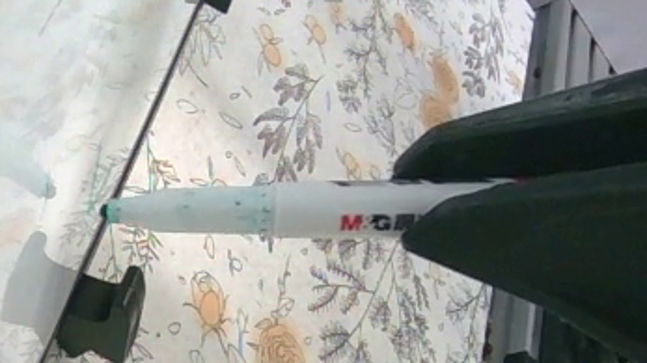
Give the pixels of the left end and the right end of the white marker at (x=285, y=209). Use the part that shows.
(x=103, y=217) and (x=498, y=201)
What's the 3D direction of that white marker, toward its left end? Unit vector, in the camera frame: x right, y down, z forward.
[-1.00, 0.03, 0.06]
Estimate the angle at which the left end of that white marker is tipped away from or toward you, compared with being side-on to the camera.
6 deg away
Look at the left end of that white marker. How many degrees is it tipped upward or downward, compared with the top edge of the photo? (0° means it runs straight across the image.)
2 deg down
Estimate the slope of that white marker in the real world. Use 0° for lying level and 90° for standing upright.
58 deg
